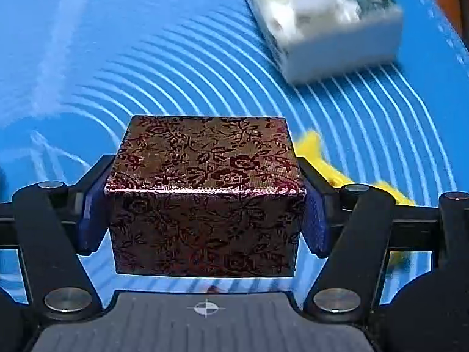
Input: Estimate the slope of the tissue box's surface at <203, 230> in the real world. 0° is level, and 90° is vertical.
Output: 64°.
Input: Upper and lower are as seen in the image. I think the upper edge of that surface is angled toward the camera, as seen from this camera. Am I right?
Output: Yes.
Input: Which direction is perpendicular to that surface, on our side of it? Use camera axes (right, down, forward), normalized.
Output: (0.02, 0.51, -0.86)
